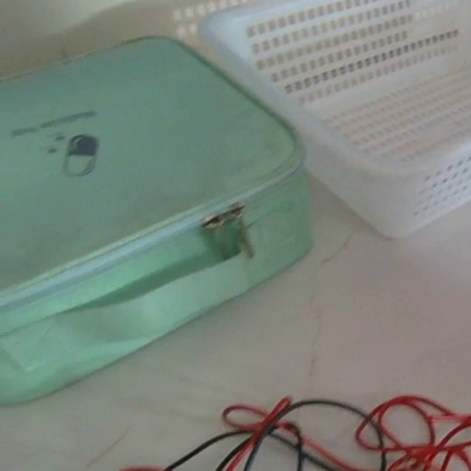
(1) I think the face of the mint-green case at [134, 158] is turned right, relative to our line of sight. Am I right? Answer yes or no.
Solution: No.
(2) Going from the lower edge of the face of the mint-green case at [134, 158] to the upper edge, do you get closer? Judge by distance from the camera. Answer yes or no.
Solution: No.
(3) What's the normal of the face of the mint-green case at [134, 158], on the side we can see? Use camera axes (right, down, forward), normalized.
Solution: (-0.19, -0.70, -0.68)
